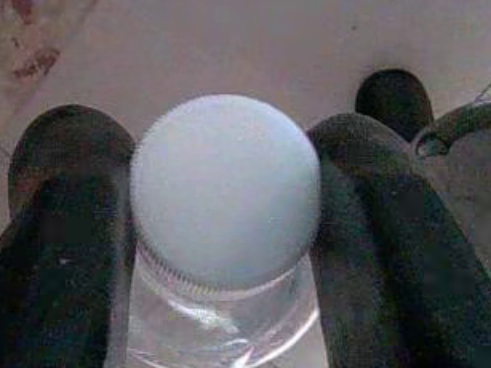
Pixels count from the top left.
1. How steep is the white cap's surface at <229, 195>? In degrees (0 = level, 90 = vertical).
27 degrees
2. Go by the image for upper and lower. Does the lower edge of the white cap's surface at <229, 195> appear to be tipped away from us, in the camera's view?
No
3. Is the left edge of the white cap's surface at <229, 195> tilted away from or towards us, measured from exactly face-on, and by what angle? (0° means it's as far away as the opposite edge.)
Towards by 6 degrees
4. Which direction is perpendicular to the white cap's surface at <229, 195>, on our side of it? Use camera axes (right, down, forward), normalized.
[0.13, -0.21, -0.97]
